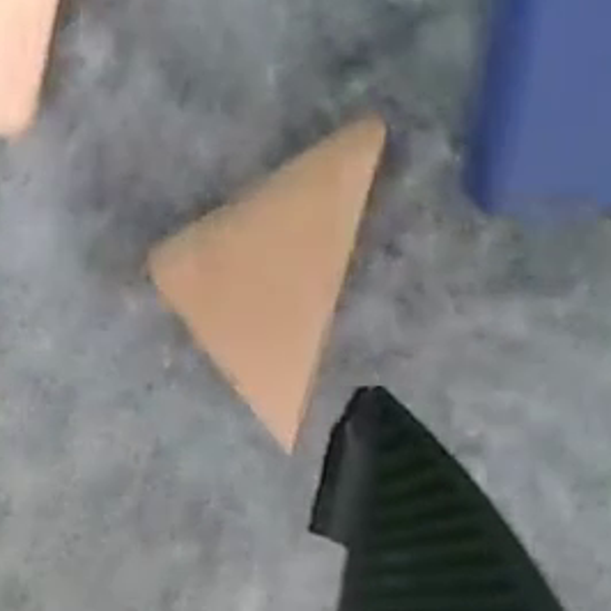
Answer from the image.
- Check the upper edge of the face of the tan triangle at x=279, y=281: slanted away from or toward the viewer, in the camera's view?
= toward
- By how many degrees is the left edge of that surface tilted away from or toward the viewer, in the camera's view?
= toward by 6°
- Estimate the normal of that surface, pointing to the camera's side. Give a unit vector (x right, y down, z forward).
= x=0.12, y=0.39, z=-0.92
